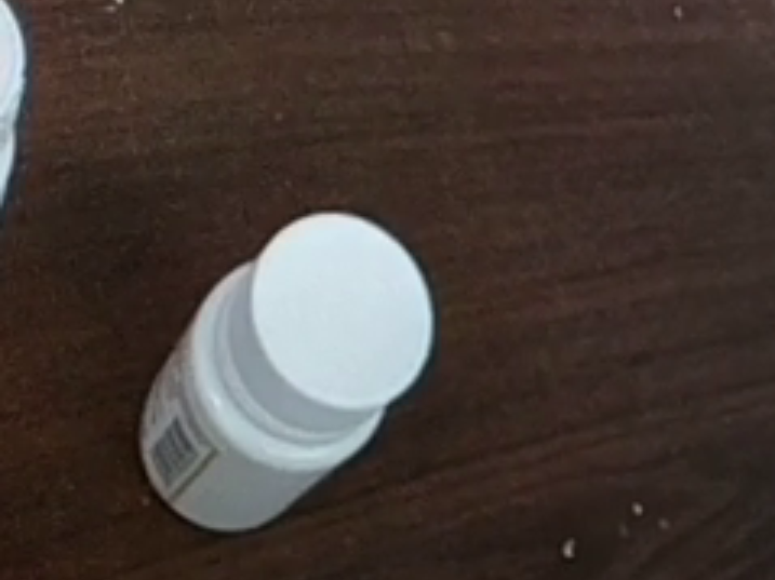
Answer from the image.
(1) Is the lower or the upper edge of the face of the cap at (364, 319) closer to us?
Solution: Lower.
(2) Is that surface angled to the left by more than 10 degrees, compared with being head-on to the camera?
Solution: Nope.
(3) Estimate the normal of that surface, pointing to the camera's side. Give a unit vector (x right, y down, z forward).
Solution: x=0.41, y=-0.34, z=-0.85
